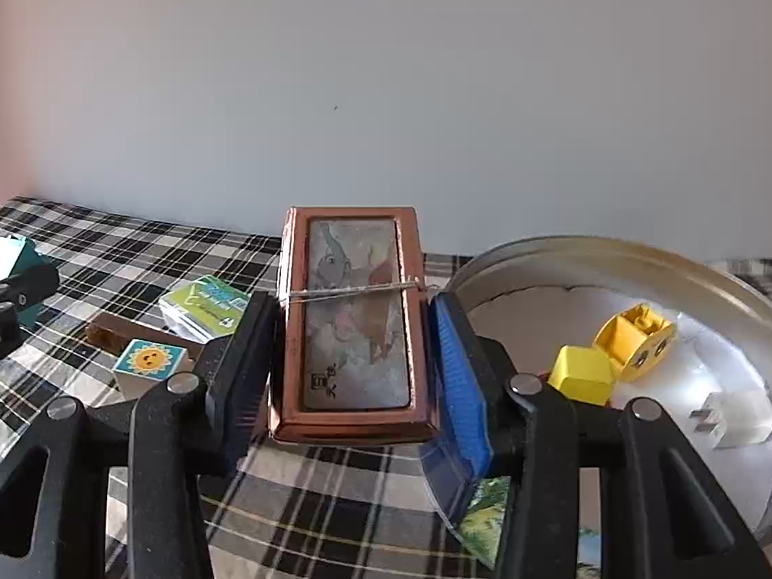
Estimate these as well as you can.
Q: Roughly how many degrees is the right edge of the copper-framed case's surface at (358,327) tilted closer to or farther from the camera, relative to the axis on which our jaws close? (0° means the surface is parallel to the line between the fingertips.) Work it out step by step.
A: Normal (right, down, forward): x=0.06, y=-0.46, z=-0.88
Line between the fingertips: x=1.00, y=-0.01, z=0.09
Result: 1 degree closer
